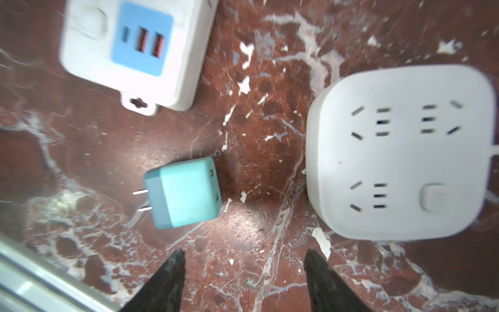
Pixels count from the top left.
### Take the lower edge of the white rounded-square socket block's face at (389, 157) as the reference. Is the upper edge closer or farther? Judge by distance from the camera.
closer

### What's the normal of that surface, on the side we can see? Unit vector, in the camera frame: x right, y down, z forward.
(-0.03, 0.13, -0.99)

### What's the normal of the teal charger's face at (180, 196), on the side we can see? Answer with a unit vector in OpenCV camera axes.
(0.01, 0.13, -0.99)

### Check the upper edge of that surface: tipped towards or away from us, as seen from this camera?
towards us

